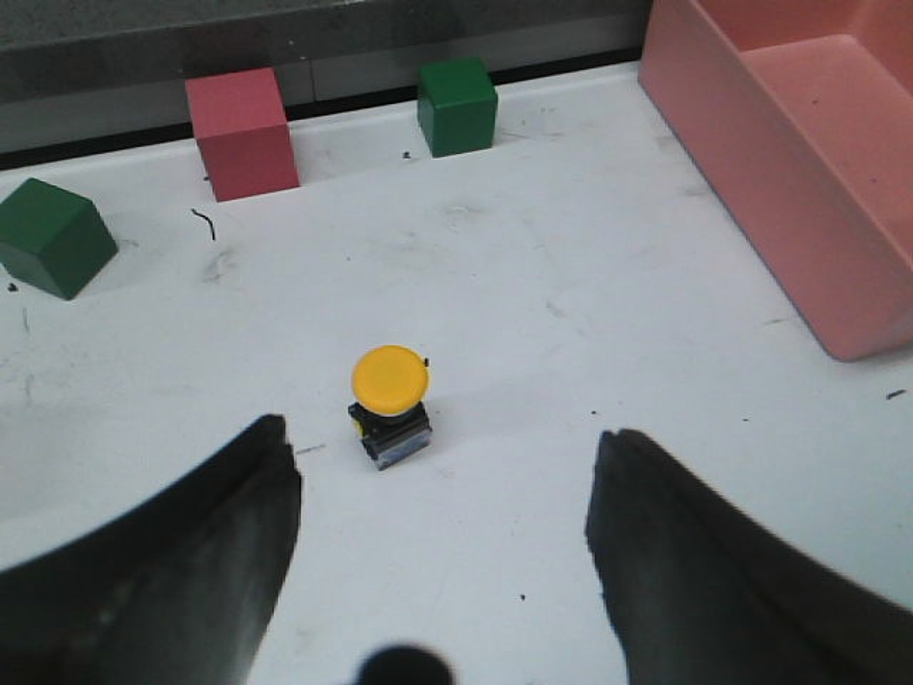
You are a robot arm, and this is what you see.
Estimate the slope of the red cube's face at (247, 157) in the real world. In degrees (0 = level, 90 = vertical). 88 degrees
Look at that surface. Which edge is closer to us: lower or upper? upper
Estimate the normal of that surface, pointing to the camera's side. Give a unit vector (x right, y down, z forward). x=0.32, y=0.83, z=-0.46
